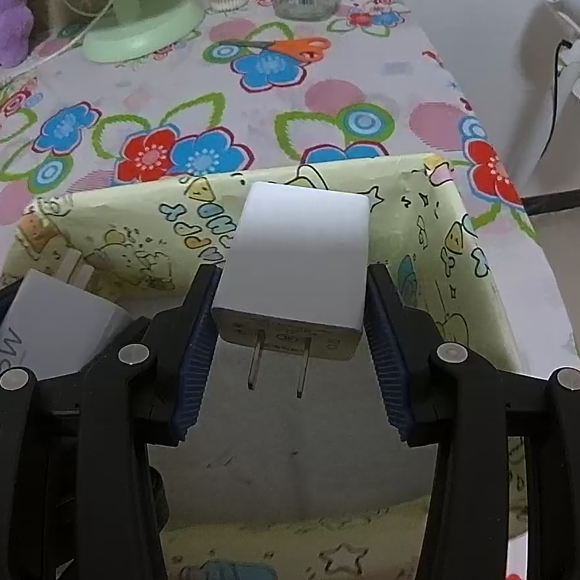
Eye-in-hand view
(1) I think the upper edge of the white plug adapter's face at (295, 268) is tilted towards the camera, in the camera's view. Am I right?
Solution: No
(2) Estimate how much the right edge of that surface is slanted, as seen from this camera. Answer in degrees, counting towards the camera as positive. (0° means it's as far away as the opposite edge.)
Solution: -1
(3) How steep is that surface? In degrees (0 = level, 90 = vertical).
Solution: 5°
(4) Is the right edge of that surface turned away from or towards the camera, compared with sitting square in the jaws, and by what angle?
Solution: 0°
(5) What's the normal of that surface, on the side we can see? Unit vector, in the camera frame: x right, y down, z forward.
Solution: x=0.00, y=-0.46, z=-0.89
